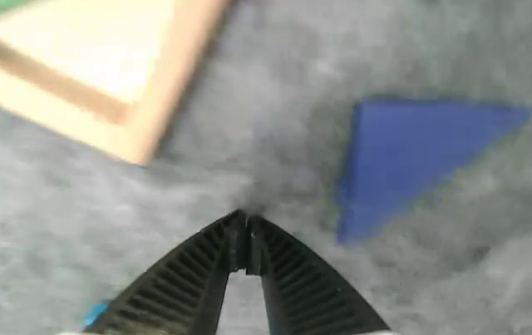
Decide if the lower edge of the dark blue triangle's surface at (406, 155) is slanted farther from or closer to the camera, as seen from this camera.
Farther from the camera

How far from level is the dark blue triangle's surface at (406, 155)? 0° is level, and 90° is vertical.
3°

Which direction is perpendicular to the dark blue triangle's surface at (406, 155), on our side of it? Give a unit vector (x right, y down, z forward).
x=0.03, y=0.40, z=-0.91

